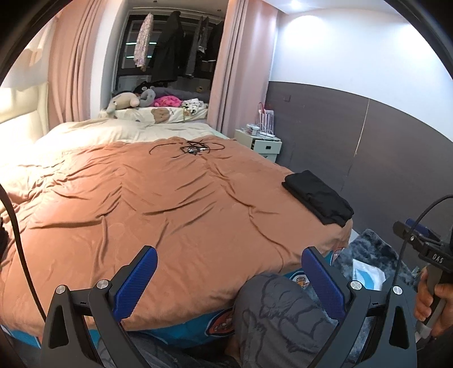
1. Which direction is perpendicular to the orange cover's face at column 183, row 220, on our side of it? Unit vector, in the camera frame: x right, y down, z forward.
[0.15, -0.87, -0.47]
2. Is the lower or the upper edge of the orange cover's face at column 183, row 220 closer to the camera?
lower
